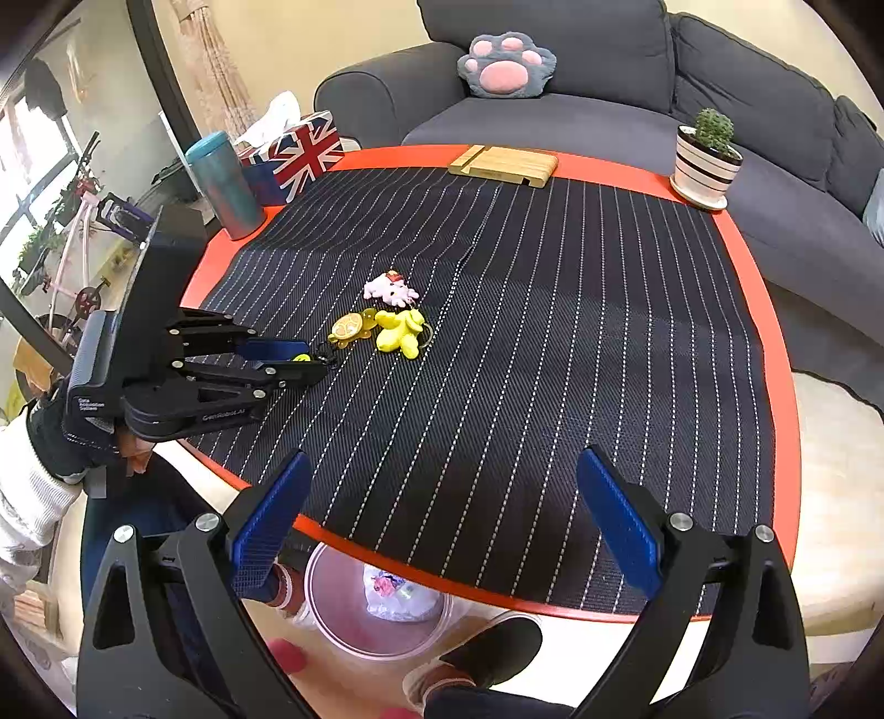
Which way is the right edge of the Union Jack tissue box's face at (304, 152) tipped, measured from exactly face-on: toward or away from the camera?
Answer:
Away
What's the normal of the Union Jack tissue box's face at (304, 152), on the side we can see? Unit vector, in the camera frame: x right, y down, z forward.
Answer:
x=0.92, y=0.24, z=-0.31
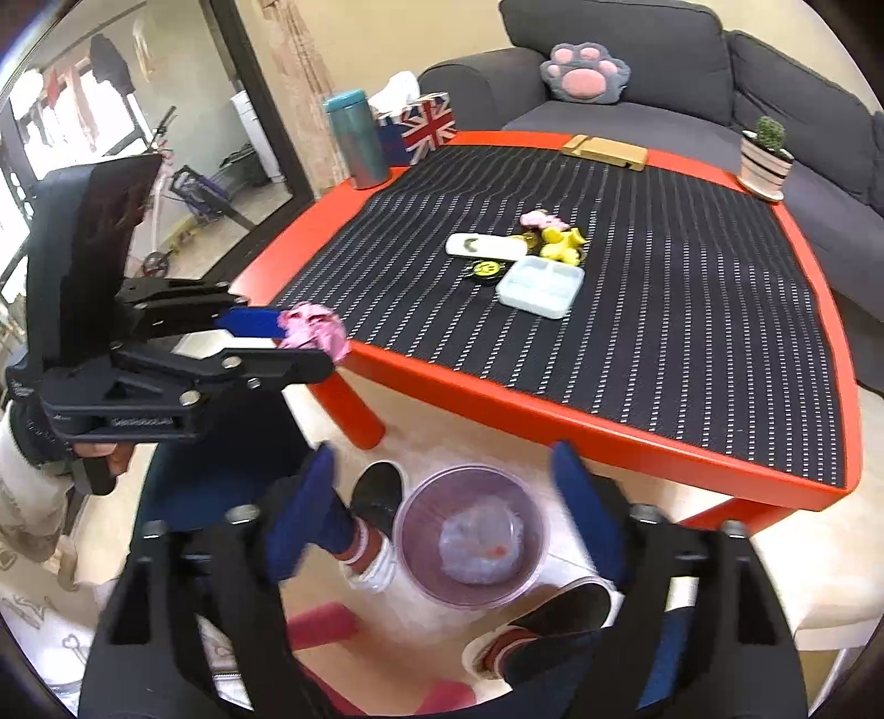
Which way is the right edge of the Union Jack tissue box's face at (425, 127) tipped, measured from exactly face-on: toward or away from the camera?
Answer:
Away
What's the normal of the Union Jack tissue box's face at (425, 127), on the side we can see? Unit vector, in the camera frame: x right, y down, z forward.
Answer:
x=0.85, y=0.30, z=-0.44
